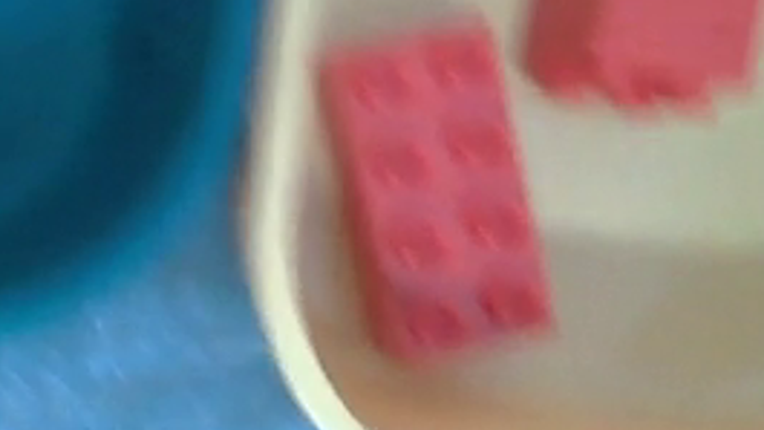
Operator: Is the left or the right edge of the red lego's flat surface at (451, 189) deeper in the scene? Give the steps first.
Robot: Normal (right, down, forward): (0.27, 0.03, -0.96)
Result: Right
